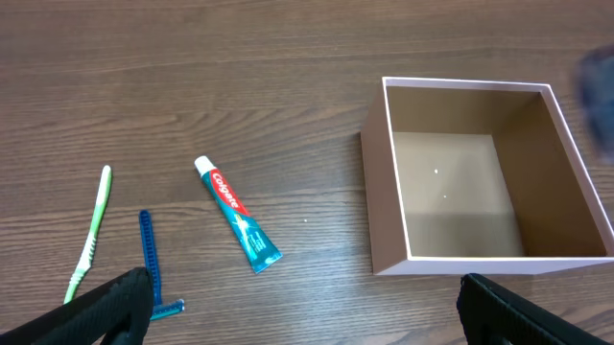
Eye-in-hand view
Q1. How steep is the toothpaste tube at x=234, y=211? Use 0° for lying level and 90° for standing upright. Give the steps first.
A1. Ends: upper x=199, y=157; lower x=270, y=265
Axis, lower to upper (right, down, forward): (-0.58, -0.77, 0.25)
Up: (0.06, -0.43, -0.90)
Result: 4 deg.

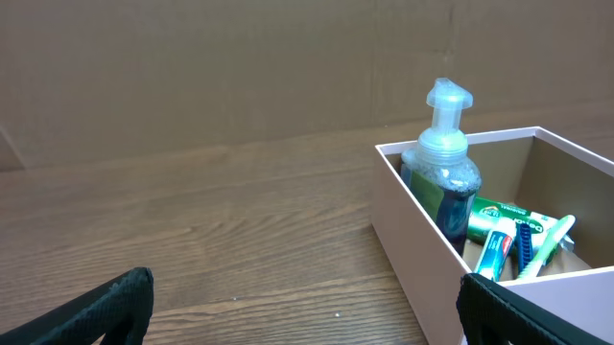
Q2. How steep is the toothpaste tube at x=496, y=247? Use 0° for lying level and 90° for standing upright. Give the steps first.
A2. Ends: upper x=507, y=218; lower x=485, y=277
Axis, lower to upper (right, down, forward): (0.61, -0.55, 0.57)
Up: (-0.08, -0.86, -0.50)
Result: 9 deg.

